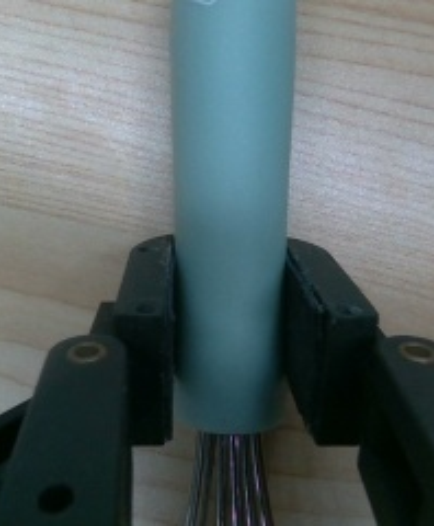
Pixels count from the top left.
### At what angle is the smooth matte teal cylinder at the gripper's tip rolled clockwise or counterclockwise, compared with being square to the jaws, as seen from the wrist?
0 degrees.

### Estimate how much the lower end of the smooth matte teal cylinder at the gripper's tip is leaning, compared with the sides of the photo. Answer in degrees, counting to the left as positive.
1

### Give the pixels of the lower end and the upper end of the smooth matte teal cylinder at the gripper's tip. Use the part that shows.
(226, 431) and (235, 0)

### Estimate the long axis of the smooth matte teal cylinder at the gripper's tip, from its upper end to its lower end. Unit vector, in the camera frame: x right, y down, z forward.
[-0.02, 0.99, 0.12]

